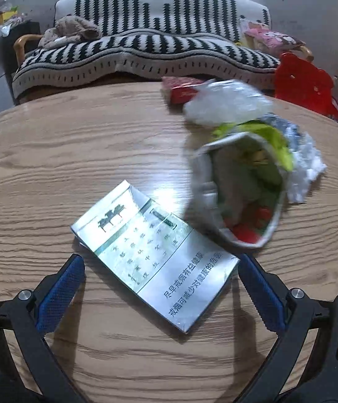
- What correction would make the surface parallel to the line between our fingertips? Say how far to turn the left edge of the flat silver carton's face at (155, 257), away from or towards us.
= 0°
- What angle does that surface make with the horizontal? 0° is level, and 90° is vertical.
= 4°
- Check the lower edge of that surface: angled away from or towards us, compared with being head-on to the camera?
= Towards us
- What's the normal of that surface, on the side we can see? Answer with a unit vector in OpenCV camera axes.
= [0.06, -0.53, -0.84]
